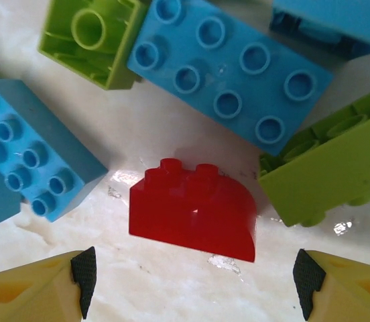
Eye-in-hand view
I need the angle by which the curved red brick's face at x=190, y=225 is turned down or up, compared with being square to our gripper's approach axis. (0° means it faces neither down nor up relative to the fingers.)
10 deg up
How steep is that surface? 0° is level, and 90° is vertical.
0 deg
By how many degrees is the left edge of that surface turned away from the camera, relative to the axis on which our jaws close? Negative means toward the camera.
14
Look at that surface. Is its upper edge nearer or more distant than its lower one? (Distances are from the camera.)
Nearer
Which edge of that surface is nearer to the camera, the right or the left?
The right edge
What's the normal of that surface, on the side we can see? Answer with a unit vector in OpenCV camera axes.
x=-0.26, y=0.25, z=-0.93
